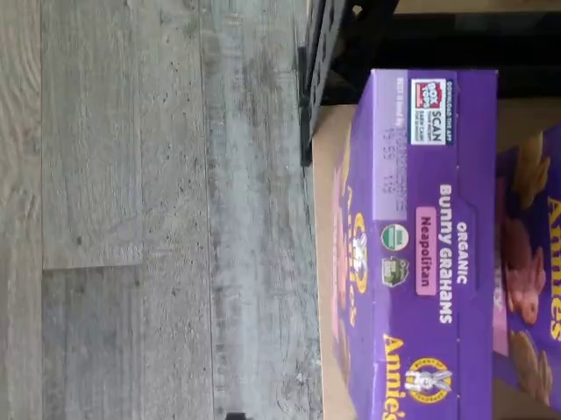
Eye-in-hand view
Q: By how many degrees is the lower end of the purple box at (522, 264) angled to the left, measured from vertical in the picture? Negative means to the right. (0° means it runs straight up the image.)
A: 2
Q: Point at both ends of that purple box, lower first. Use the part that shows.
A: (519, 404) and (526, 127)
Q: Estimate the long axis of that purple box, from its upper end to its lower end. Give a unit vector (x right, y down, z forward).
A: x=-0.01, y=1.00, z=0.03
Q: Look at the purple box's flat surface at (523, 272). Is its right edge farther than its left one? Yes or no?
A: no
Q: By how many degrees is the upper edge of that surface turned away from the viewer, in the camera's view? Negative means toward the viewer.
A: -2
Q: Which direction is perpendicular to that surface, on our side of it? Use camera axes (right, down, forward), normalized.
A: x=-1.00, y=-0.01, z=0.00
